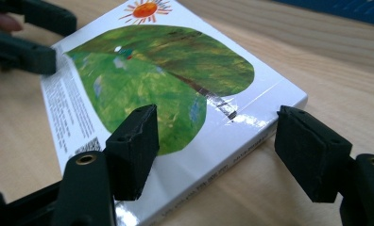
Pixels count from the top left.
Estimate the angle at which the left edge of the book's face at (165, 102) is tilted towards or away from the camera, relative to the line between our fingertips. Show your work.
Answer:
Normal (right, down, forward): (-0.25, -0.51, -0.83)
Line between the fingertips: (1.00, 0.01, -0.06)
Result: 12° away
